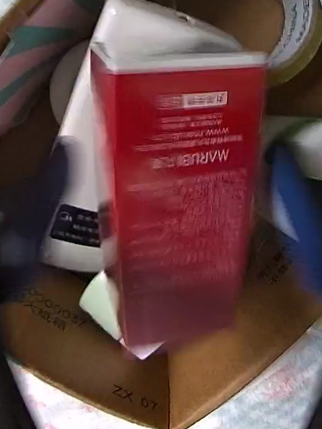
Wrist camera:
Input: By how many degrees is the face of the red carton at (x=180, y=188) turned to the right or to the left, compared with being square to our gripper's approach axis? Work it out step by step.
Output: Normal (right, down, forward): [0.09, 0.53, -0.84]
Fingers: [0.02, -0.64, 0.77]
Result: right by 6°
